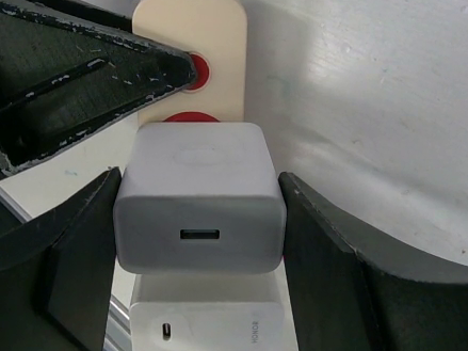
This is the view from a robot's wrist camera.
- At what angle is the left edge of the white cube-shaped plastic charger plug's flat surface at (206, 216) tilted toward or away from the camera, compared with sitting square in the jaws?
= 0 degrees
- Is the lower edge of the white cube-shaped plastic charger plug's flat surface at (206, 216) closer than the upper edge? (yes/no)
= no
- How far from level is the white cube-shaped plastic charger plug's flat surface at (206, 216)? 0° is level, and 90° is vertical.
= 36 degrees
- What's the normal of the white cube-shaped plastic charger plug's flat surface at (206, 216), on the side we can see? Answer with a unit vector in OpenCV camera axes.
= (0.06, 0.37, -0.93)
